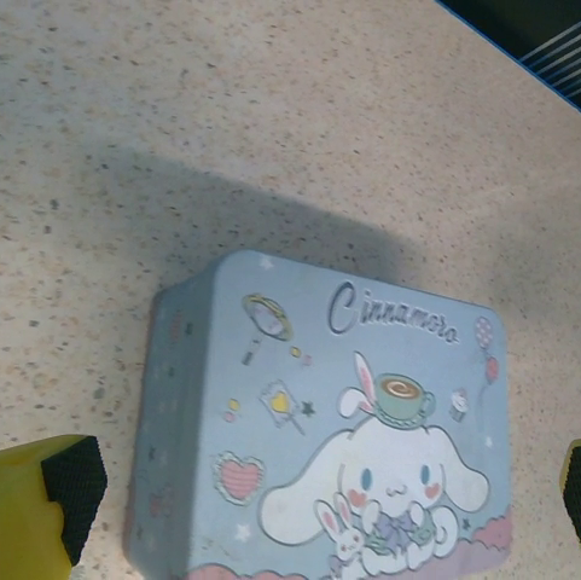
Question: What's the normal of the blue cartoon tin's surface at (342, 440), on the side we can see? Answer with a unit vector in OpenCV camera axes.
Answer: x=0.55, y=-0.15, z=-0.82

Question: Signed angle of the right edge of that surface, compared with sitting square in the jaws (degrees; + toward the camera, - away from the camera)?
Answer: -38

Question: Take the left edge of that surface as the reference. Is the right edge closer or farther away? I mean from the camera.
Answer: farther away

